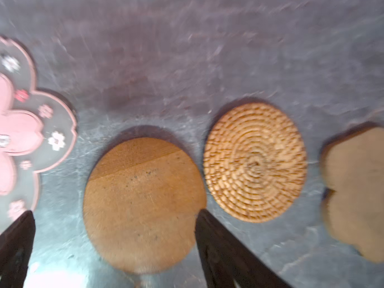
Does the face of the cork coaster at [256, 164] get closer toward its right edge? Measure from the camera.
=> no
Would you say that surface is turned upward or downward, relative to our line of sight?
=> down
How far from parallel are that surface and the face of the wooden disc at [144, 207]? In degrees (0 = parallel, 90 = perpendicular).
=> 2°
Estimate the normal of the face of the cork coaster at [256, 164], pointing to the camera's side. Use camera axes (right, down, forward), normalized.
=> [0.50, 0.09, -0.86]
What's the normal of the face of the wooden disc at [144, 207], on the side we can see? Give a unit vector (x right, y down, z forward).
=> [0.51, 0.07, -0.86]
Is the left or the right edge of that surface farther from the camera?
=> right
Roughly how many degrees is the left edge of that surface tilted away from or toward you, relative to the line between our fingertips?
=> toward by 8°
